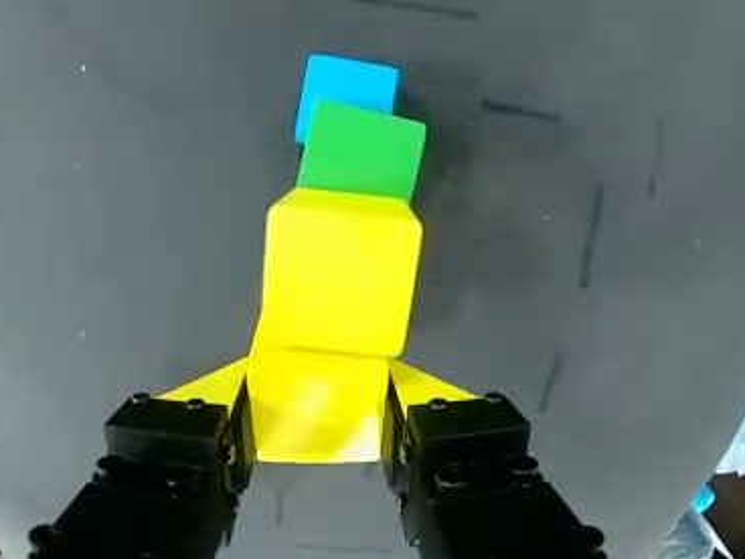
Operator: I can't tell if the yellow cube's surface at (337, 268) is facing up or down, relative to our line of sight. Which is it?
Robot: Down.
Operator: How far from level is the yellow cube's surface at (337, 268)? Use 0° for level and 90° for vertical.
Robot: 2°.
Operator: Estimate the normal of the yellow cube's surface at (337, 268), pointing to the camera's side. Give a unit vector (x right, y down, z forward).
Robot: (0.05, 0.32, -0.95)
